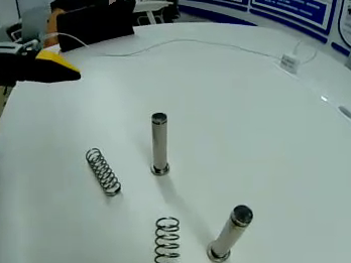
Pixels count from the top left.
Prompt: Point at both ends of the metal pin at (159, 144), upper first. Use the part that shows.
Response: (159, 113) and (160, 175)

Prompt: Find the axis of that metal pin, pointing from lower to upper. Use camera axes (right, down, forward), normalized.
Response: (0.04, -0.78, -0.63)

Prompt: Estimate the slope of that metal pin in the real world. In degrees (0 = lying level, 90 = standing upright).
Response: 90 deg

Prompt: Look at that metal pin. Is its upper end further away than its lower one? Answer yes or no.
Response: no

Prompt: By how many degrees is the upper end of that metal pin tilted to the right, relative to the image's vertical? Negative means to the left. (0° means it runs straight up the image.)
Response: -1

